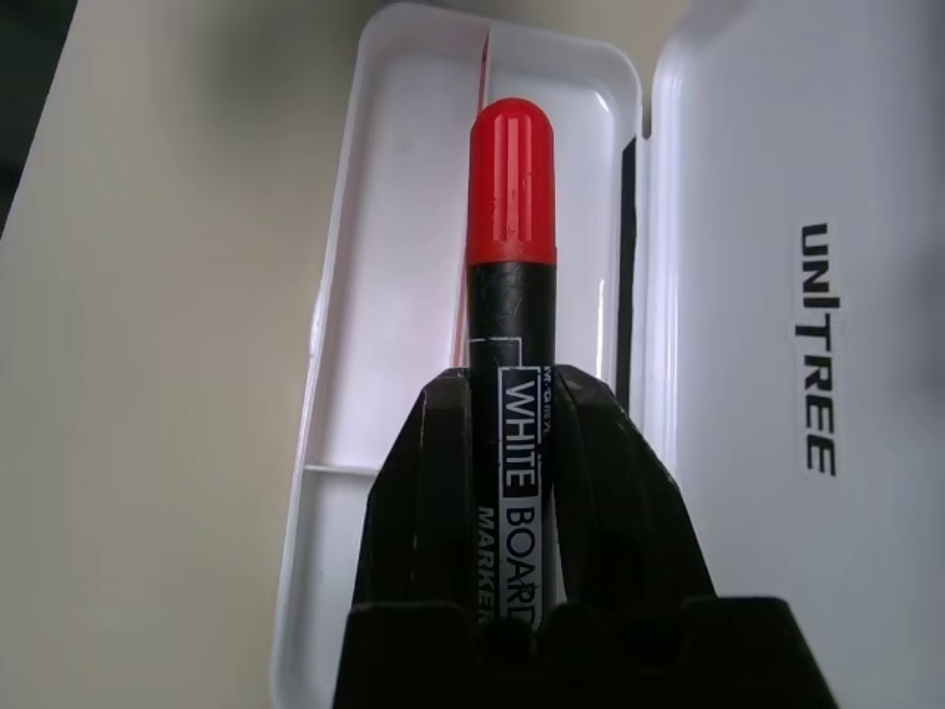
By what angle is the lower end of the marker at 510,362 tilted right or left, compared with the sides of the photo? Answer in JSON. {"direction": "none", "degrees": 0}
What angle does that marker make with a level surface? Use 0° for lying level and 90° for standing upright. 4 degrees
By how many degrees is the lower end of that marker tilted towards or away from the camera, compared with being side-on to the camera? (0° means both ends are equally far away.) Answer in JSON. {"direction": "towards", "degrees": 7}
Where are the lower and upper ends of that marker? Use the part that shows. 510,627 and 510,99
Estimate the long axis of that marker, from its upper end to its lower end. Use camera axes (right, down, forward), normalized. (-0.01, 0.99, -0.11)
